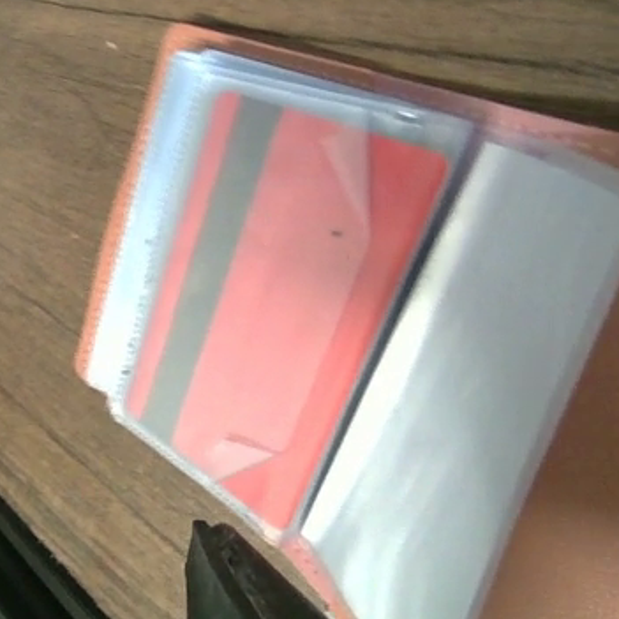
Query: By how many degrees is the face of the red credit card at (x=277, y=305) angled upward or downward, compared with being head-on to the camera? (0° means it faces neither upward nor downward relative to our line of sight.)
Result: 4 degrees down
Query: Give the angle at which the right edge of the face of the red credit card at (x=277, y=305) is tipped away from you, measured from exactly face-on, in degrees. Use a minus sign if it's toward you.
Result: -34
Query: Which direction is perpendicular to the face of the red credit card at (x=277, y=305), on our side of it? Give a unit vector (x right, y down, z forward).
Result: [-0.52, 0.07, -0.85]
